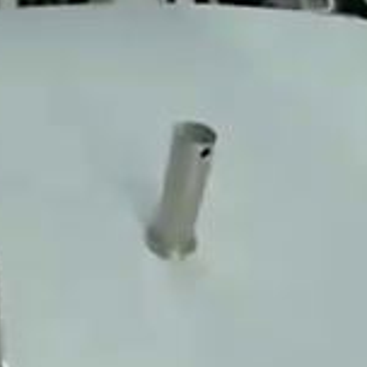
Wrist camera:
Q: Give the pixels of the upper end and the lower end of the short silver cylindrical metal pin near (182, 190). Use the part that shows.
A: (197, 122) and (164, 258)
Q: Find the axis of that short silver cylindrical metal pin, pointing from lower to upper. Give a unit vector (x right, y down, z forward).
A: x=0.20, y=-0.81, z=-0.55
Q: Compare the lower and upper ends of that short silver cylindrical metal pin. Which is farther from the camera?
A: the lower end
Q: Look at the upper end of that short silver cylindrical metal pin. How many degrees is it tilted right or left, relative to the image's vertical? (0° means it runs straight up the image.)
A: right by 14°
